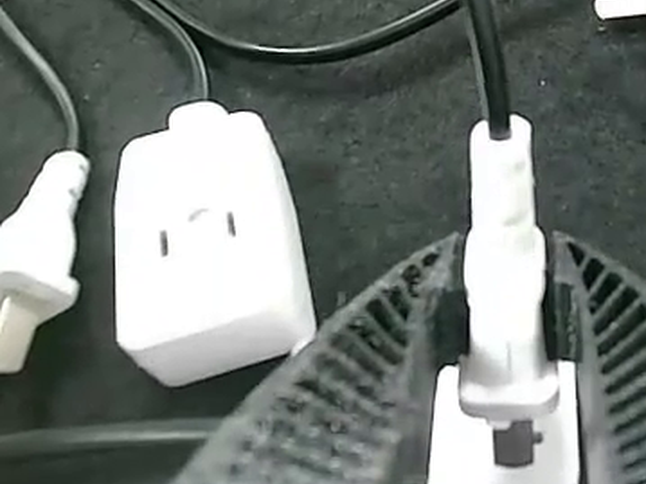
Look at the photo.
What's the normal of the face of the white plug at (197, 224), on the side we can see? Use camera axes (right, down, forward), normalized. [-0.25, -0.53, -0.81]
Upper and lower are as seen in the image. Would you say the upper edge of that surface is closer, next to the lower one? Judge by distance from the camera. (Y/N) N
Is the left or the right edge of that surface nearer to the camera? The right edge
